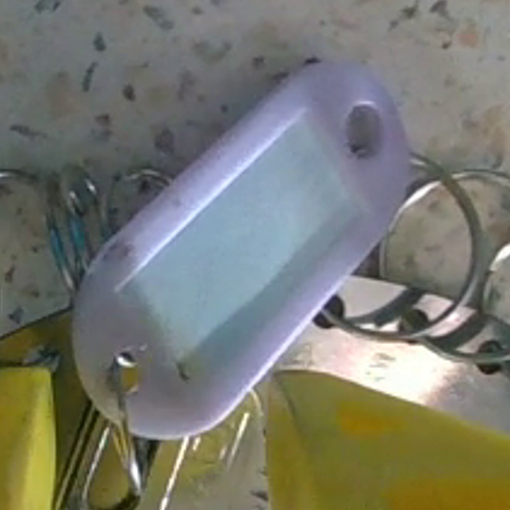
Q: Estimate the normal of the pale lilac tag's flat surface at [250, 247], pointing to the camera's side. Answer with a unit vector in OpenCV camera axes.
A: [0.61, 0.07, -0.79]
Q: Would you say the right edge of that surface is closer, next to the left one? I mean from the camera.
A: No.
